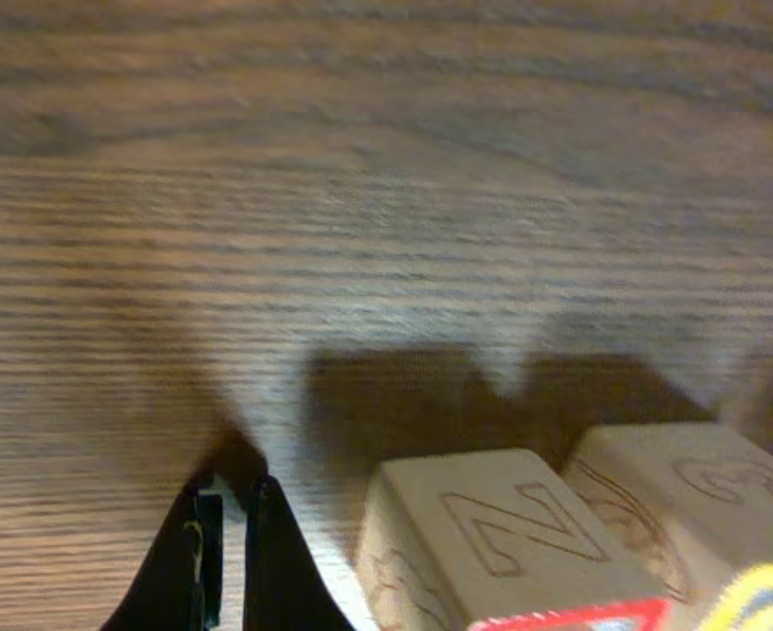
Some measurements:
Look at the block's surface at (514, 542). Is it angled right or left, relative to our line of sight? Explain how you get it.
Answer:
Normal (right, down, forward): x=0.16, y=-0.87, z=-0.47
Result: right
